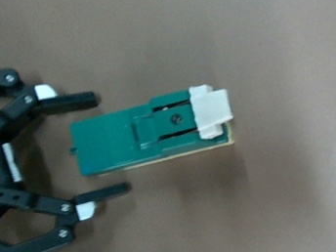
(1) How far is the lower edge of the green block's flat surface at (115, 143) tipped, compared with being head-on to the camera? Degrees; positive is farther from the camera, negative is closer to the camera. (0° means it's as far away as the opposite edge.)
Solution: -4
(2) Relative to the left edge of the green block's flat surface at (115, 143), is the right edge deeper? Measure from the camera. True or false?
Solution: false
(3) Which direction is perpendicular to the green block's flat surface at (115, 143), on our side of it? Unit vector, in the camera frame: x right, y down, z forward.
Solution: (-0.38, -0.11, -0.92)
